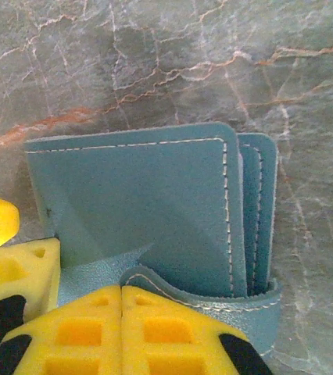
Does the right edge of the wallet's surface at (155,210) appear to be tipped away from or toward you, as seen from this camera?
Toward me

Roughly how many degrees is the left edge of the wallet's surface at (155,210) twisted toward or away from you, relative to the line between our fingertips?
Away from me by 28 deg

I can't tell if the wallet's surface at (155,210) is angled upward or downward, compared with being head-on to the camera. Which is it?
Downward

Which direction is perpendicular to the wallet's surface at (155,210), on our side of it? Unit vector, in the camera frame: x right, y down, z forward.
(-0.35, 0.28, -0.89)

